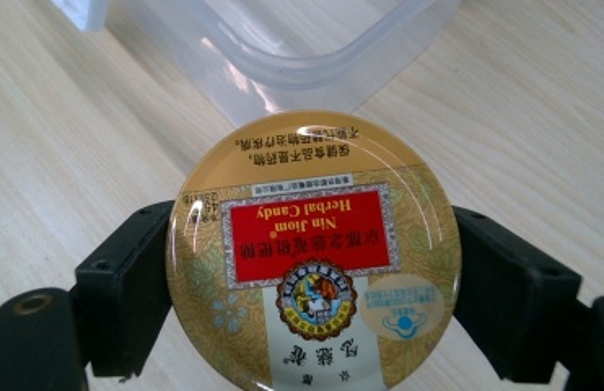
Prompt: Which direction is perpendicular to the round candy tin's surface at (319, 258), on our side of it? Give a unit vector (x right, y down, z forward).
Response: [0.06, -0.13, -0.99]

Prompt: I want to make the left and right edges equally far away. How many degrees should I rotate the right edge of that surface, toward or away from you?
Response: Turn it 6 deg toward me.

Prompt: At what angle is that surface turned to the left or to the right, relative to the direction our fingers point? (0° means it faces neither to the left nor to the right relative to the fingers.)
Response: 2 deg left.

